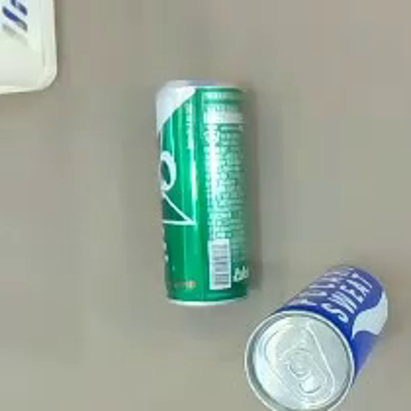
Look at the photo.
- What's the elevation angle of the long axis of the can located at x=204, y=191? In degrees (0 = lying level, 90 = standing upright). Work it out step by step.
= Ends: lower x=211, y=303; upper x=196, y=79
Axis, upper to lower (right, down, forward): (0.06, 1.00, 0.05)
Up: (-0.22, 0.01, -0.98)
Result: 3 deg
